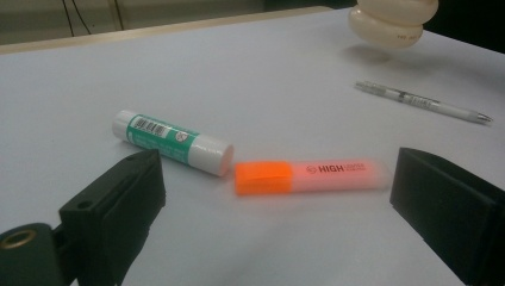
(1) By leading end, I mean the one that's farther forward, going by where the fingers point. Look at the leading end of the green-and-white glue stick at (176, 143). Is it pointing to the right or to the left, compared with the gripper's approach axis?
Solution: Left.
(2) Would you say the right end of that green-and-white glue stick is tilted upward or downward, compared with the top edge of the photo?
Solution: Down.
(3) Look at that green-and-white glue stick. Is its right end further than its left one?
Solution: No.
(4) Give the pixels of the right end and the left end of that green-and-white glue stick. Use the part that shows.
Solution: (232, 163) and (113, 121)
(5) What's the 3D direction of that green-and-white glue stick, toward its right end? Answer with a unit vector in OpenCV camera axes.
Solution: x=0.93, y=0.31, z=-0.21
